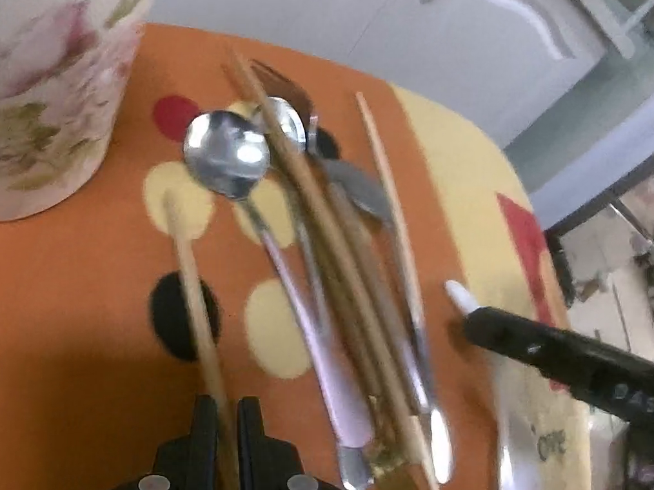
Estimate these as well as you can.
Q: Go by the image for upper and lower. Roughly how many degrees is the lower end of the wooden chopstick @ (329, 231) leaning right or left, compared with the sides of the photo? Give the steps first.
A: Ends: lower (407, 423); upper (229, 51)
Result: 26 degrees right
